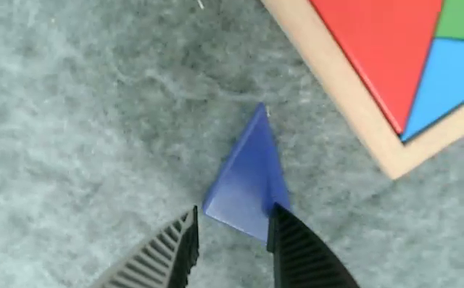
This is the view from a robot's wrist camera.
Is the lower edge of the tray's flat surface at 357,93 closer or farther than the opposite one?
farther
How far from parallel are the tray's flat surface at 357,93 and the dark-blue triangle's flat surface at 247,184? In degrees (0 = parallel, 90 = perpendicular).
3 deg
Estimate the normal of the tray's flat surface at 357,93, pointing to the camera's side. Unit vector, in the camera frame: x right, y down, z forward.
[0.06, 0.33, -0.94]
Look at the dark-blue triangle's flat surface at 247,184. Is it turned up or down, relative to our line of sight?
down
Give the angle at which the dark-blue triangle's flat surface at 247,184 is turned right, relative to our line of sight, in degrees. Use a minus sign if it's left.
8
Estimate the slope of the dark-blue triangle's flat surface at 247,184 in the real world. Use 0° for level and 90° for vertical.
5 deg
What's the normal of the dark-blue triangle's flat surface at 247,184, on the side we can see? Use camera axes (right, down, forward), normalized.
[0.08, 0.28, -0.96]
